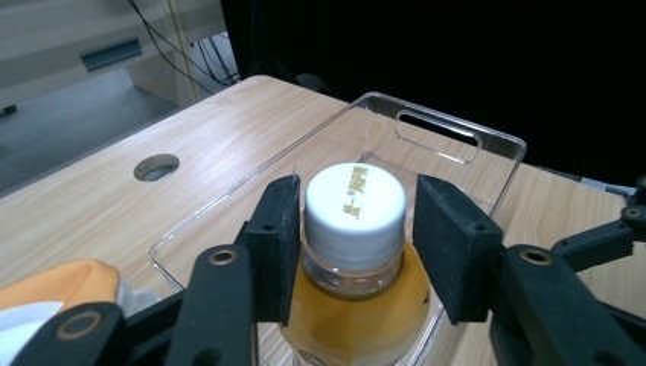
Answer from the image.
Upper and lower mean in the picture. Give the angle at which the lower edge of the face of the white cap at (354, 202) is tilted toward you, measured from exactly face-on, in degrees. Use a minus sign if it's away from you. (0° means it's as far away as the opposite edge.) 42
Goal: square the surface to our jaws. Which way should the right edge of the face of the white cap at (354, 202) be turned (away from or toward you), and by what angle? 0 degrees.
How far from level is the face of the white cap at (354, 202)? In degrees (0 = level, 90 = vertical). 3 degrees.
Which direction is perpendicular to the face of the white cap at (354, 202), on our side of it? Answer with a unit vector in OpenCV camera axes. x=-0.01, y=-0.71, z=-0.71
